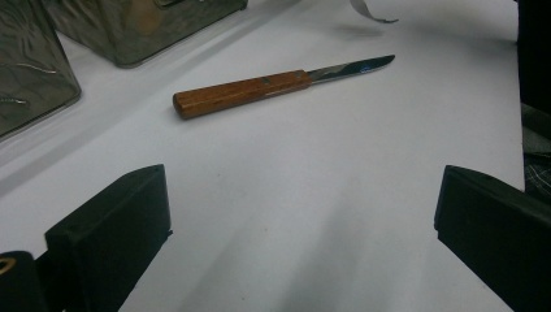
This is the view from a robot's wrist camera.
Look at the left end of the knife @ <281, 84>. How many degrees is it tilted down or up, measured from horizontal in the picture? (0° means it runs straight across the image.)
down by 12 deg

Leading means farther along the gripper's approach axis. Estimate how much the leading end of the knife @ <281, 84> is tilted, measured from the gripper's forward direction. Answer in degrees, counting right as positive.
58

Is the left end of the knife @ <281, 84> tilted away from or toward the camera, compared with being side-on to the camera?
toward

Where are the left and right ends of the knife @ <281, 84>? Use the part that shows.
<174, 107> and <394, 60>

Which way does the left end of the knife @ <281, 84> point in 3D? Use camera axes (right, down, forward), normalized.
[-0.84, 0.30, -0.46]

